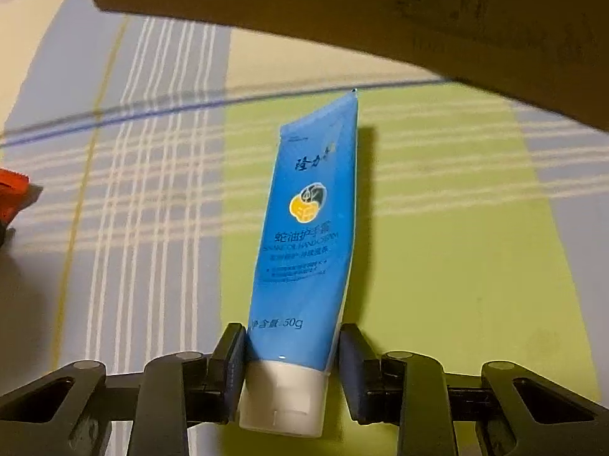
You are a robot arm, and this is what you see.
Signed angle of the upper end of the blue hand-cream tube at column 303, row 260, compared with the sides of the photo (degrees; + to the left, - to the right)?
-7

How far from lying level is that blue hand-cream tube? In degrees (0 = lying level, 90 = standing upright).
1 degree

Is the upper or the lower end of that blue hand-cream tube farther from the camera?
upper

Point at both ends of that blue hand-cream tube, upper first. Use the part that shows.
column 325, row 87 and column 280, row 433

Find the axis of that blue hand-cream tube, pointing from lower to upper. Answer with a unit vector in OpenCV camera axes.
[0.12, -0.89, 0.43]

